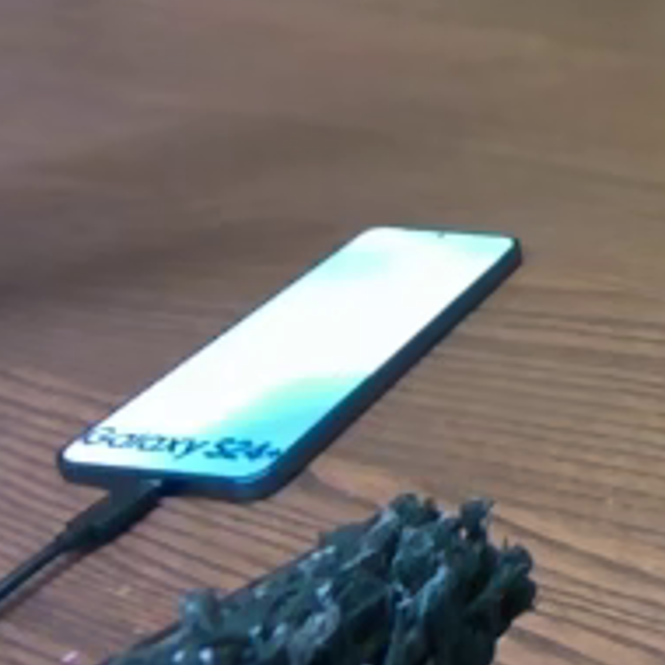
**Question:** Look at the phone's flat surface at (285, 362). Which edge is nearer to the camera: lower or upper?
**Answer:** Lower

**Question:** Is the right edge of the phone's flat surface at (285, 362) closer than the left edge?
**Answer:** Yes

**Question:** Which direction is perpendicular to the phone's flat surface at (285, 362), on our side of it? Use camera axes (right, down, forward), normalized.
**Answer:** x=-0.26, y=-0.84, z=-0.48

